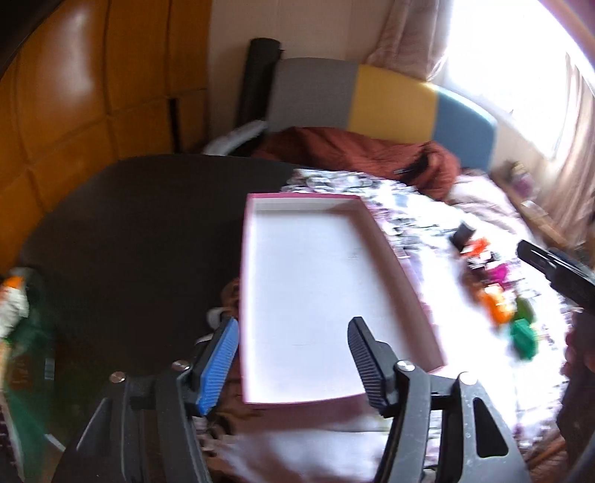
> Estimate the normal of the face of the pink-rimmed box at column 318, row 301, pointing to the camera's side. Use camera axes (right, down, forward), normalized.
x=0.08, y=-0.75, z=-0.66
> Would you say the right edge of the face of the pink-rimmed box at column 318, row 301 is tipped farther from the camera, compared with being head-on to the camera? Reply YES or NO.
YES
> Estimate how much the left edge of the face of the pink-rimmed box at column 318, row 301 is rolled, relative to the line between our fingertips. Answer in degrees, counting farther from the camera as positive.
-3
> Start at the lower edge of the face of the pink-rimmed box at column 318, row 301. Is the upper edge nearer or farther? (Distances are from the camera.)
Farther.
